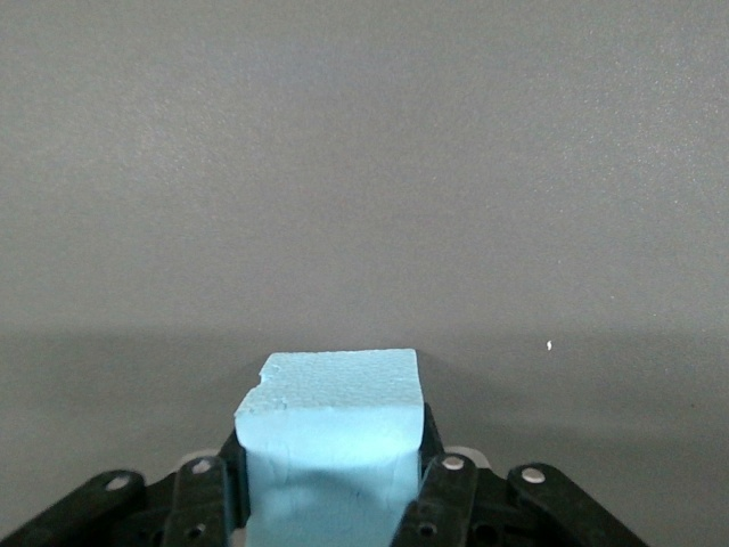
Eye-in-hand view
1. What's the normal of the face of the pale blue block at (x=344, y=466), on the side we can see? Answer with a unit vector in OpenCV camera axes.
x=0.02, y=0.12, z=-0.99
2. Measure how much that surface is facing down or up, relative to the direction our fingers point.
Down by 3°.
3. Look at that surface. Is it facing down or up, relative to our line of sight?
Down.
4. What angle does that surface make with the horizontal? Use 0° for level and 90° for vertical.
6°.
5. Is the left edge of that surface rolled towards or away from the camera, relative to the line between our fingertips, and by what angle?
Towards the camera by 2°.
